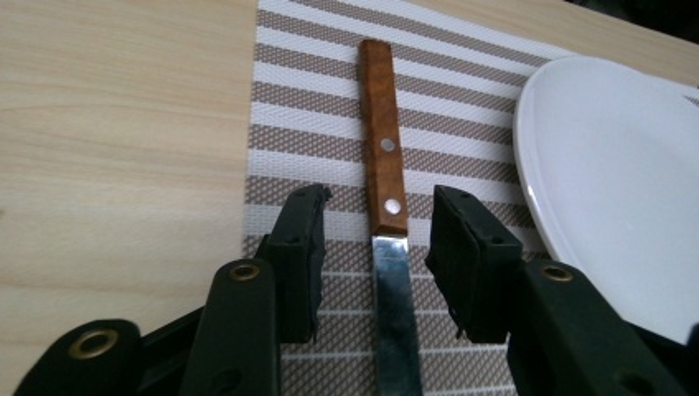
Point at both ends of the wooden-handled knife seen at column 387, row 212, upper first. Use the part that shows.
column 373, row 39 and column 400, row 394

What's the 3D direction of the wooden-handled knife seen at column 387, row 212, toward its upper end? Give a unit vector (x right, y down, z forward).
x=-0.03, y=-0.91, z=0.42

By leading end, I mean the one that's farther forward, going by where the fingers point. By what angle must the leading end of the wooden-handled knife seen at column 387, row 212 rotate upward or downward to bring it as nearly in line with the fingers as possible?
turn it down by 48°

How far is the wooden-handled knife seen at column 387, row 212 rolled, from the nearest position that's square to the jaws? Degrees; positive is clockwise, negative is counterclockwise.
-2

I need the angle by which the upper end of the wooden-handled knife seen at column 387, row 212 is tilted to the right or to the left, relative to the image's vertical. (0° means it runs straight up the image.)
left by 4°

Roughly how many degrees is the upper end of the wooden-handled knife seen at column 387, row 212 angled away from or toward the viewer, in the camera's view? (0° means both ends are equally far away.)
away by 28°

